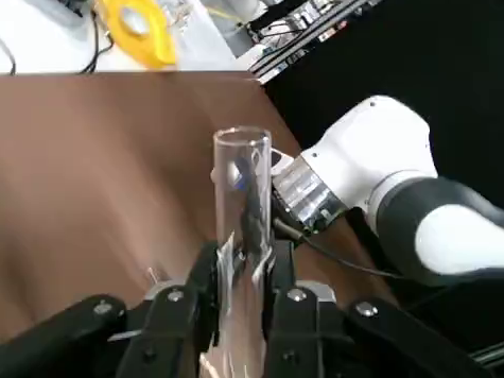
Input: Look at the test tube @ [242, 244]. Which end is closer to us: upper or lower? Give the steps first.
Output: Ends: upper [244, 128]; lower [240, 377]
Axis, lower to upper (right, down, forward): (0.02, -0.96, -0.27)
Result: Upper
